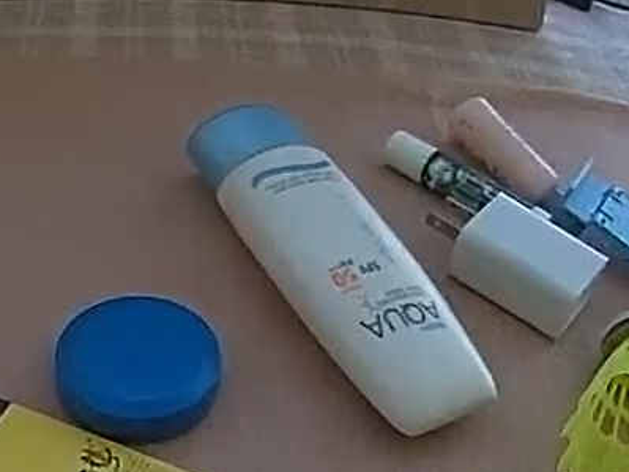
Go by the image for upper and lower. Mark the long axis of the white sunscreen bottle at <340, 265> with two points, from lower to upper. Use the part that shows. <458, 425> and <215, 111>
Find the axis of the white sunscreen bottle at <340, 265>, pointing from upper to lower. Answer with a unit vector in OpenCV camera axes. x=0.51, y=0.66, z=-0.56
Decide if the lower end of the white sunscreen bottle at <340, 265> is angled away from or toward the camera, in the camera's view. toward
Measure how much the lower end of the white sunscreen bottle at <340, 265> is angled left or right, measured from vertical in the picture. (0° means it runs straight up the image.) right by 38 deg
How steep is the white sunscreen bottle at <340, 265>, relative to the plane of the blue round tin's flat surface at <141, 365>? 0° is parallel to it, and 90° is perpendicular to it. 2 deg
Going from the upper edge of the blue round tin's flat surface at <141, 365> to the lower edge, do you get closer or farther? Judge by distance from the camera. closer
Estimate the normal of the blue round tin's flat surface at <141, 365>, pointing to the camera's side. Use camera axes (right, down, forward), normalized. x=0.16, y=-0.74, z=-0.66
